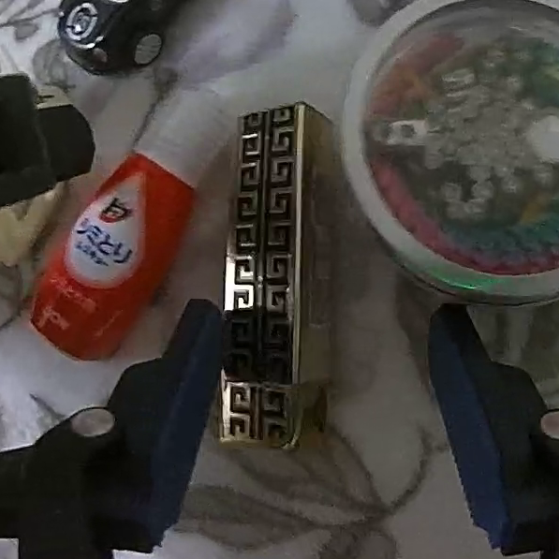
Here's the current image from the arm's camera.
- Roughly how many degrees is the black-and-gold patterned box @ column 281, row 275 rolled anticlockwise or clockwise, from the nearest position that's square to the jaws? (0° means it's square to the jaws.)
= 3° clockwise
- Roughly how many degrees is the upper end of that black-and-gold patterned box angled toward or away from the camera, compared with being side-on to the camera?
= 6° away
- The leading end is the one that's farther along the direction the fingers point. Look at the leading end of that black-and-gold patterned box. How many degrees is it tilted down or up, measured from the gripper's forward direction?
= 59° up
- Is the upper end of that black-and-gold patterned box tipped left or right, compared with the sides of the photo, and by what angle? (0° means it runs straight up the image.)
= 3° right
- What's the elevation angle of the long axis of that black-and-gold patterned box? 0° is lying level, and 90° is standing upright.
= 0°
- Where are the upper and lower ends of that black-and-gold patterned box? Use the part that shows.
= column 291, row 100 and column 274, row 448
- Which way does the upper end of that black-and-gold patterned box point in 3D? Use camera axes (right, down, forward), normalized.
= [0.05, -1.00, 0.08]
